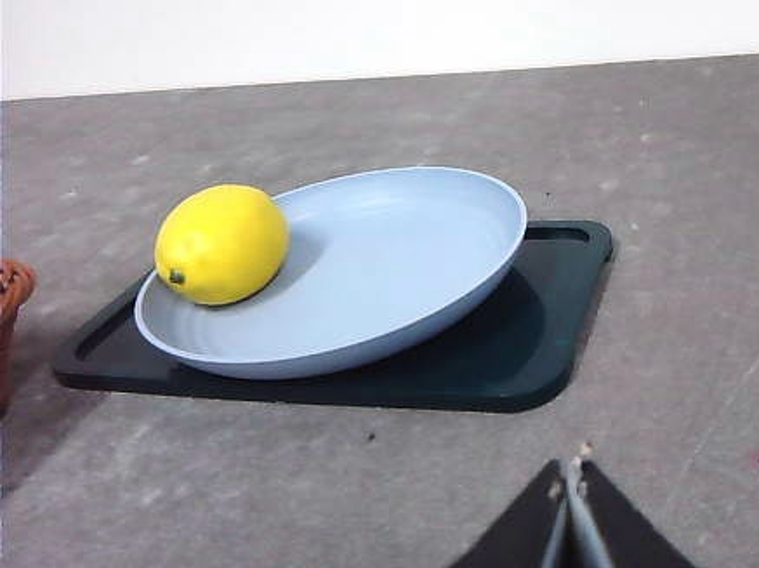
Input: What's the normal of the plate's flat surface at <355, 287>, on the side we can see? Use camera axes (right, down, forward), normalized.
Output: [-0.27, -0.82, -0.50]
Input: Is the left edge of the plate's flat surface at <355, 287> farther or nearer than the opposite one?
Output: farther
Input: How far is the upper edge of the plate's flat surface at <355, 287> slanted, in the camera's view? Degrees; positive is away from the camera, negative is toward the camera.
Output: 59
